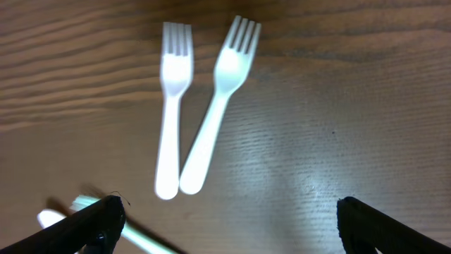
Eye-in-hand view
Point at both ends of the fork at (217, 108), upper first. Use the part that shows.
(251, 20) and (185, 193)

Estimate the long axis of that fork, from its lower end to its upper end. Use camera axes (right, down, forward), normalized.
x=0.36, y=-0.88, z=-0.31

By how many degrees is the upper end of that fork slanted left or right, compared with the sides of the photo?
21 deg right.

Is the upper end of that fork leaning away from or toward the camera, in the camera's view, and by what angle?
17 deg toward the camera.

